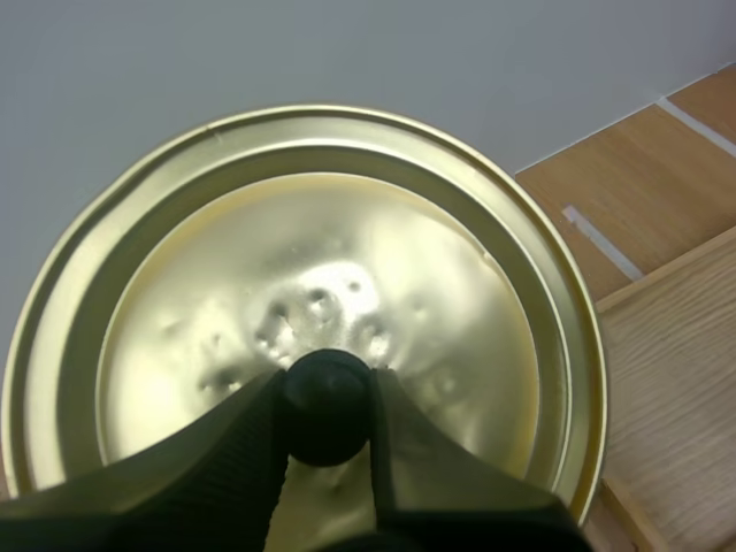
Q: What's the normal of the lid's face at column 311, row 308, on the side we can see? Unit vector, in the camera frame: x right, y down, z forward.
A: x=0.02, y=-0.13, z=-0.99
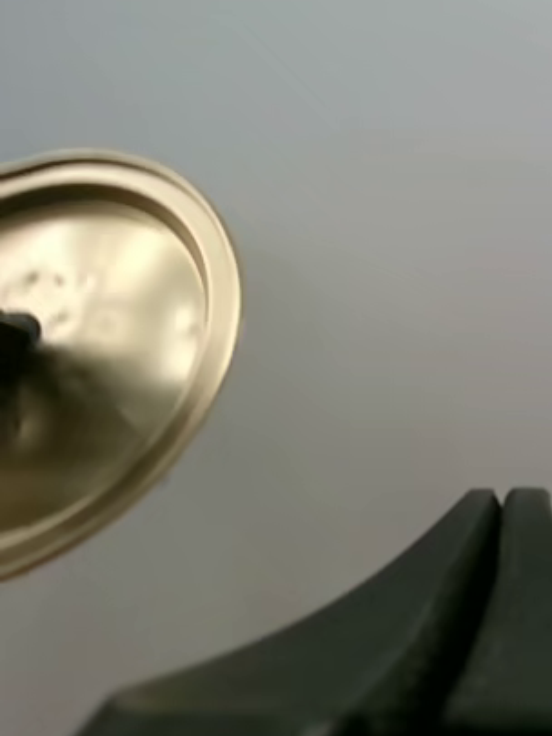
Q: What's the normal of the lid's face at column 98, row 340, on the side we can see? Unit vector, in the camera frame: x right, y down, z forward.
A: x=-0.45, y=-0.37, z=-0.81
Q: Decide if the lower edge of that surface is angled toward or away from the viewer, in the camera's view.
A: Toward the viewer
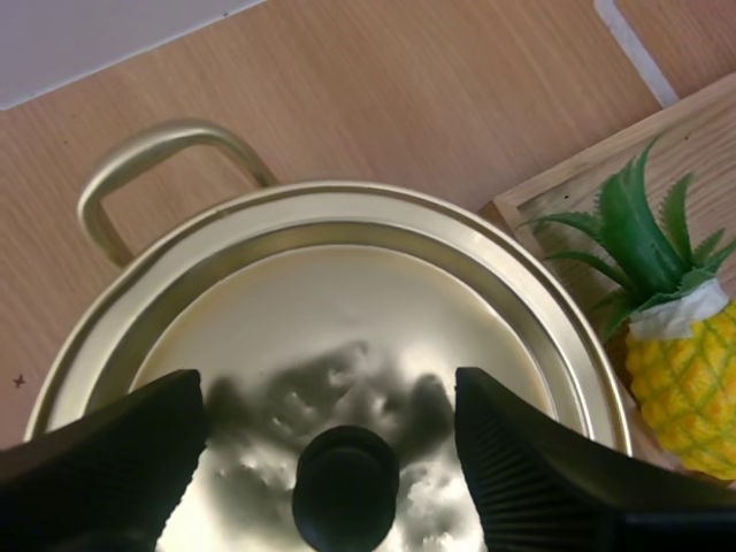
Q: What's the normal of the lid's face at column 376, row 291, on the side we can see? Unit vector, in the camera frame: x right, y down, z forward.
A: x=0.08, y=-0.22, z=-0.97
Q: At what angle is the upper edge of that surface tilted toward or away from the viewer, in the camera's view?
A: 11° away from the viewer
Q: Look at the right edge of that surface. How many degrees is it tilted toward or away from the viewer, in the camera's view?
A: 6° away from the viewer
